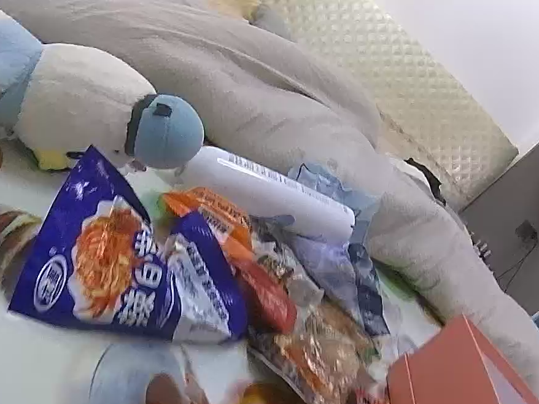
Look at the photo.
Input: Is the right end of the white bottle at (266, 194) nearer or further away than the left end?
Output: further away
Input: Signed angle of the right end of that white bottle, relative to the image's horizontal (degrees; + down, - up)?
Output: 24
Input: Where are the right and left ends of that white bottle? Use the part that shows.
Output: (350, 235) and (180, 158)
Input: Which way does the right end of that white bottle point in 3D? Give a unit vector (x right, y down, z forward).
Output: (0.83, 0.38, 0.40)
